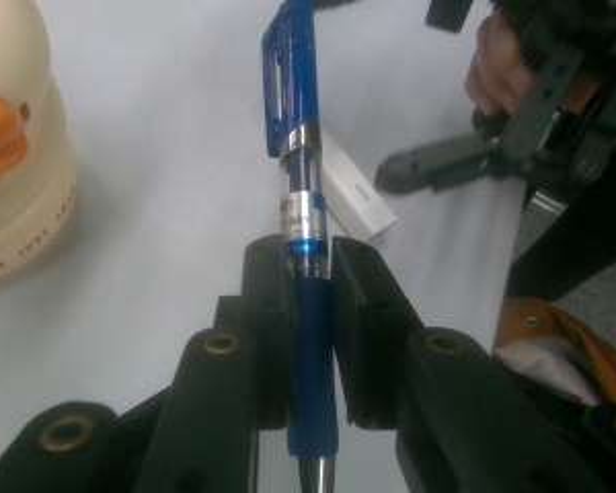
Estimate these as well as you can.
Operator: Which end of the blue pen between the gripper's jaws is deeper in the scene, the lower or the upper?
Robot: upper
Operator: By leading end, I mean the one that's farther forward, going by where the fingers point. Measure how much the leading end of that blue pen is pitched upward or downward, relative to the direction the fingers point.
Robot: up by 56°
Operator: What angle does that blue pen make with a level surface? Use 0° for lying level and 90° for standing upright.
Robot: 8°
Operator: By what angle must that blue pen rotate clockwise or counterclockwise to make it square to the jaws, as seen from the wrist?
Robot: turn it CW by 4°
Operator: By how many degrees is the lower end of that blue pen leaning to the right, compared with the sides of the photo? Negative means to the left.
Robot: 5
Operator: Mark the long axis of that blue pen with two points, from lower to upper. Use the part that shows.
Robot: (324, 491) and (284, 1)
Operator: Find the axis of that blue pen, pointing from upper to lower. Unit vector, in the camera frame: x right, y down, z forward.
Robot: x=0.08, y=0.96, z=-0.28
